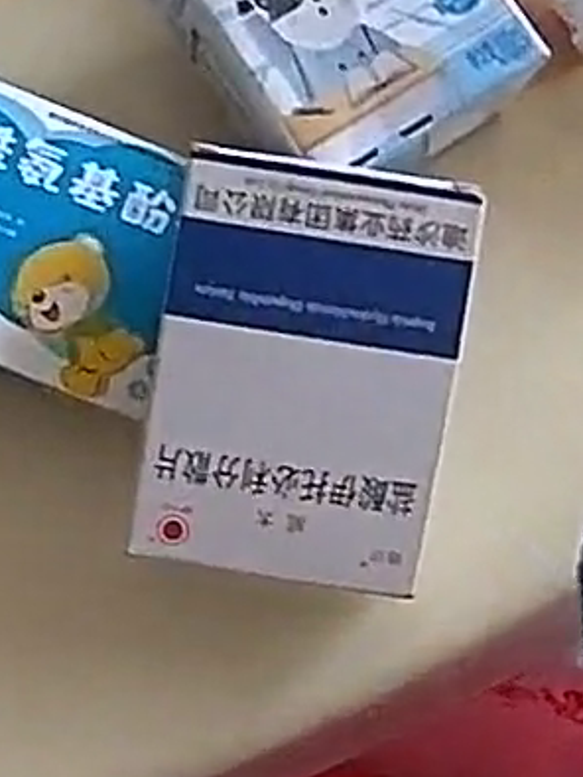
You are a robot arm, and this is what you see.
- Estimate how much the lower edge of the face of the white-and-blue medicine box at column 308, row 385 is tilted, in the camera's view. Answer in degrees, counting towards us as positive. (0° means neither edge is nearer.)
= -8
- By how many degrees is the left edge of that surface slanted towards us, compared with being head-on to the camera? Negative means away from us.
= 3
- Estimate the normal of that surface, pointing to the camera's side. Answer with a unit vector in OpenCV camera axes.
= (0.04, 0.14, -0.99)
